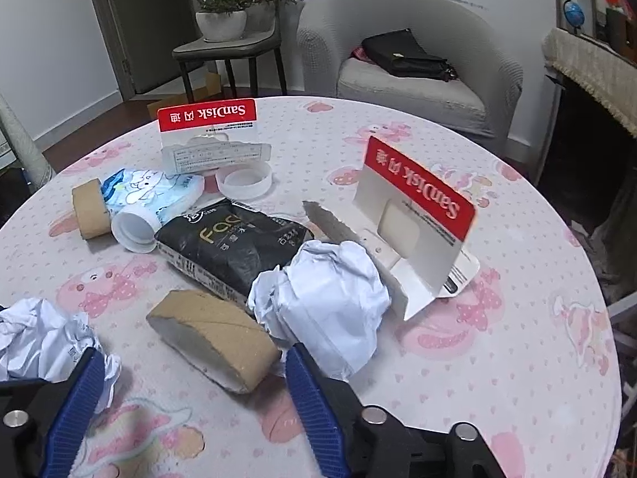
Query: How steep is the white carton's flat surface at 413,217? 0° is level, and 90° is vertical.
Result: 86°.
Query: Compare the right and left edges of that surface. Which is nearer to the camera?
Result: Right.
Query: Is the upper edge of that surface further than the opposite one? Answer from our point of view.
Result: No.
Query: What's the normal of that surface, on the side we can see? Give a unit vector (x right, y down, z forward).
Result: [-0.79, 0.32, -0.52]
